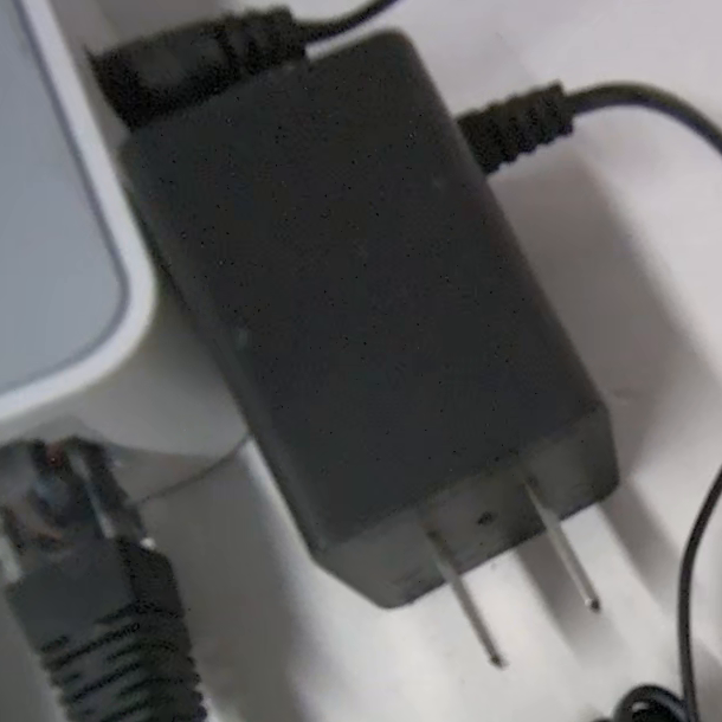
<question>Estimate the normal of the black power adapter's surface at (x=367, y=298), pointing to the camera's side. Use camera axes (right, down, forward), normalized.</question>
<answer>x=-0.28, y=-0.49, z=-0.82</answer>
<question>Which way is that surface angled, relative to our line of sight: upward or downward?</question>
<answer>Upward</answer>
